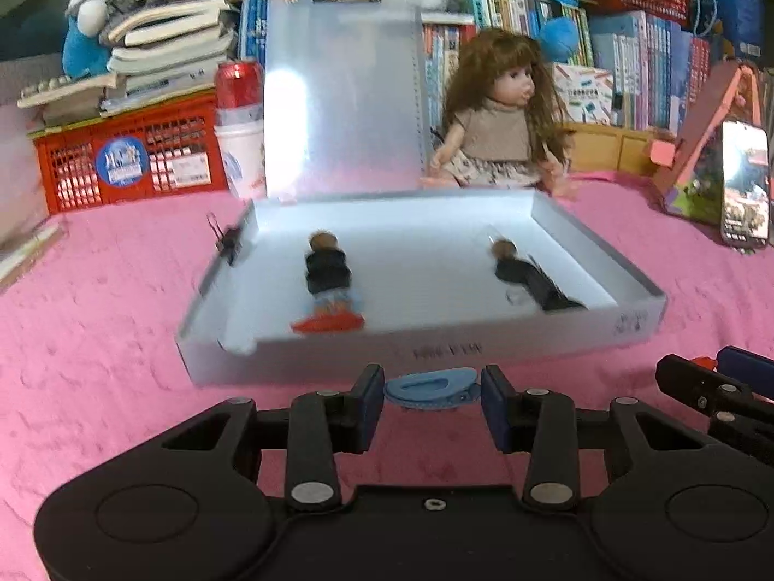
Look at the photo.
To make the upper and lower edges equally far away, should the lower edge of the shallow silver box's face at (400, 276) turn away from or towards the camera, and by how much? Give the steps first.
Normal (right, down, forward): (-0.01, -0.84, -0.54)
Result: turn it 59° away from the camera

